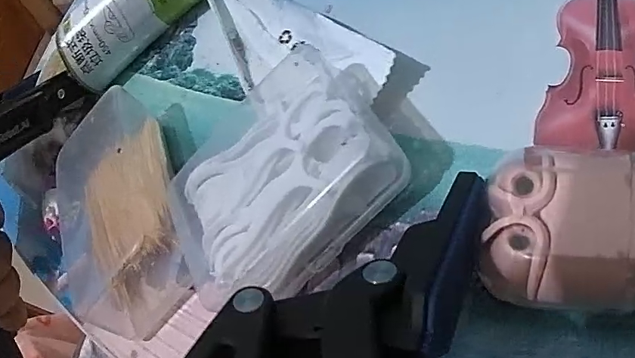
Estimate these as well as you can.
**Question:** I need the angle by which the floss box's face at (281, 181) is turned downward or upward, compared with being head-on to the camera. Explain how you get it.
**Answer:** Normal (right, down, forward): [-0.52, -0.29, -0.81]
Result: 20° up

